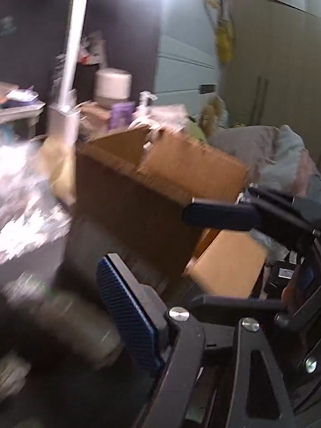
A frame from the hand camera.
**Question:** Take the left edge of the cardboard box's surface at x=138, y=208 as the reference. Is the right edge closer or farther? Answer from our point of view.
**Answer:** closer

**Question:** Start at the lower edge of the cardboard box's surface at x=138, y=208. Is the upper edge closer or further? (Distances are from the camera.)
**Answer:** closer

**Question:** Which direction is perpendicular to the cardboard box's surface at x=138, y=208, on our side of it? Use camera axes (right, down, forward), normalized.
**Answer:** [-0.47, 0.46, -0.75]

